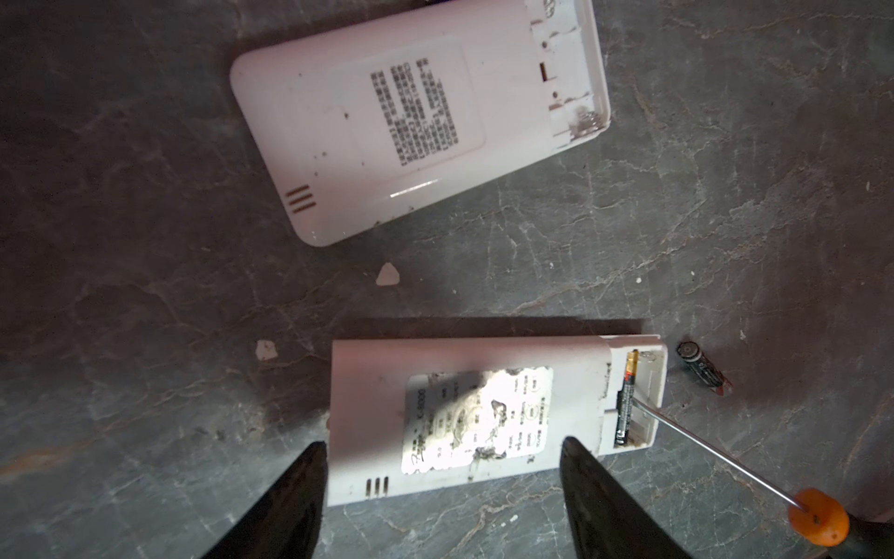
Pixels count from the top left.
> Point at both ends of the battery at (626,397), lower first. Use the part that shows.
(619,447) and (633,349)
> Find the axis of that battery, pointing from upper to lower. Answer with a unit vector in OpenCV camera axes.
(-0.12, 0.99, 0.05)
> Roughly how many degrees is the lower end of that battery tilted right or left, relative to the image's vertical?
8° left
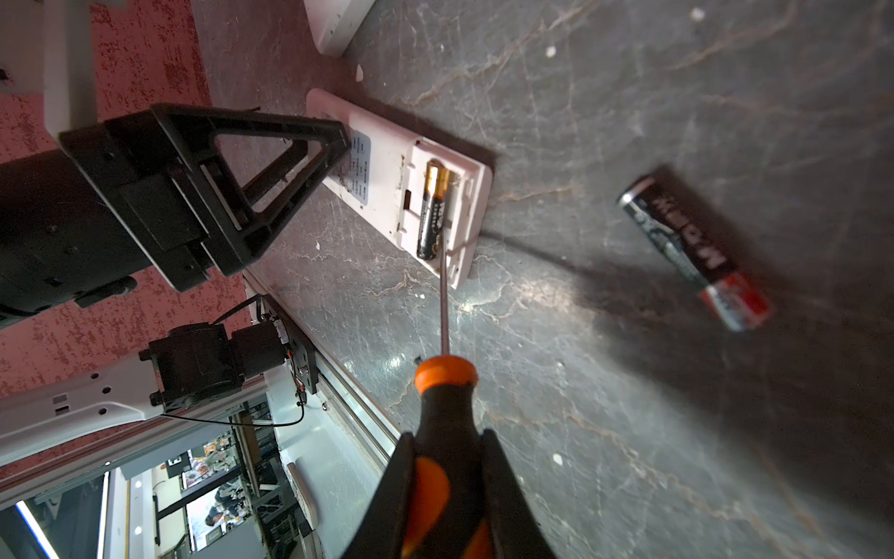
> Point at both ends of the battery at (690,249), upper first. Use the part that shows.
(632,185) and (759,326)
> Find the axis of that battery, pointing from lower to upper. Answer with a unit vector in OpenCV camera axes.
(-0.51, -0.81, 0.29)
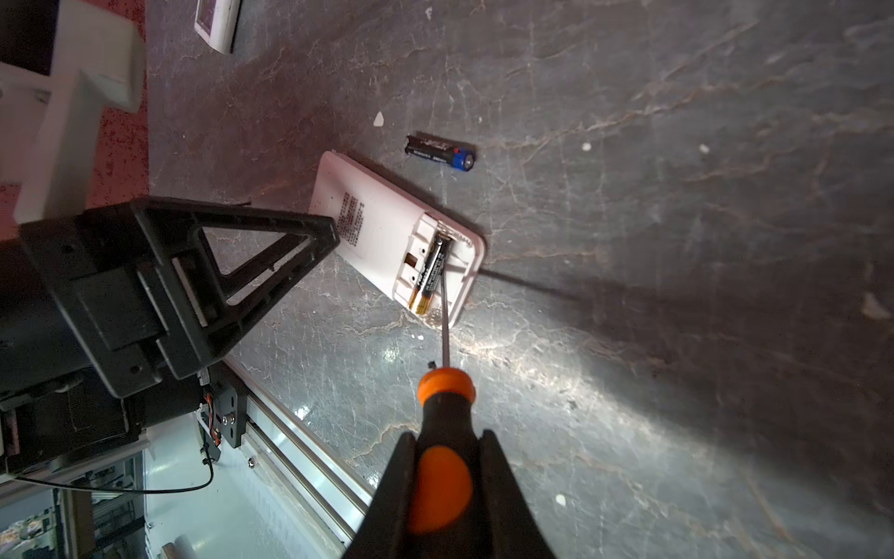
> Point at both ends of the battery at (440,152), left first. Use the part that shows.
(405,142) and (474,161)
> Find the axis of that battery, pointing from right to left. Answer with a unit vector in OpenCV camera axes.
(-0.79, -0.39, 0.47)
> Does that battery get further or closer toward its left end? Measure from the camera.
Further
